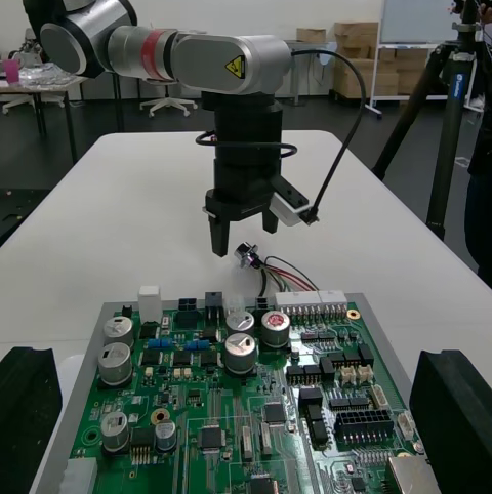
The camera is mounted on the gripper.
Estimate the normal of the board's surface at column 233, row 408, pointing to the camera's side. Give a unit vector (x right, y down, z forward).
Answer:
[0.02, -0.84, -0.55]
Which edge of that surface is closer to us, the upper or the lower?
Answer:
the lower edge
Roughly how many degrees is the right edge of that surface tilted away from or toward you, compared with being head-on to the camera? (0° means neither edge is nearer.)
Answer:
0 deg
